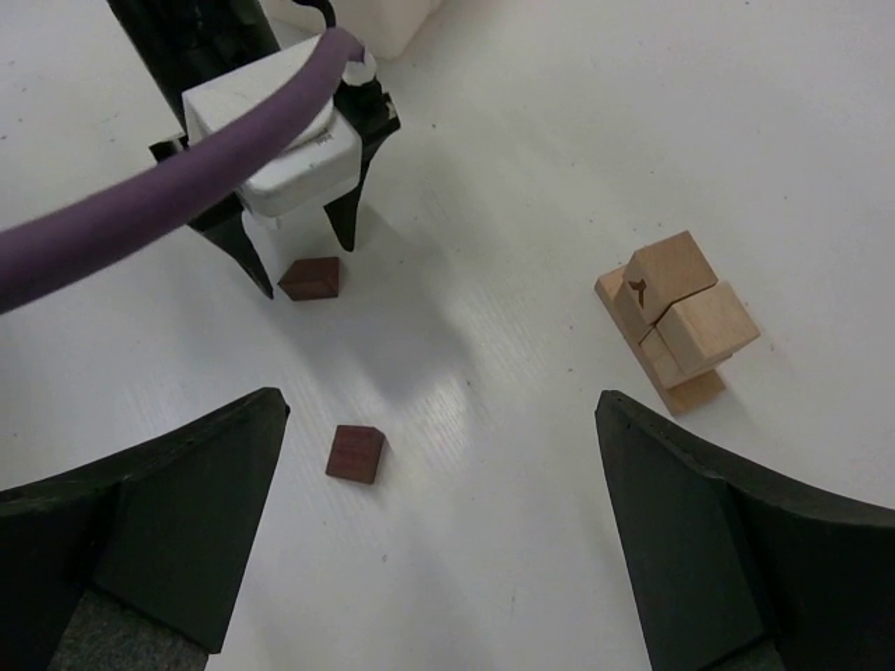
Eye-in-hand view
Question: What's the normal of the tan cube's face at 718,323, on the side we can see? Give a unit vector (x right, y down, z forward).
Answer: (-0.09, -0.32, -0.94)

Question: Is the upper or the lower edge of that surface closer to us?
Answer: The lower edge.

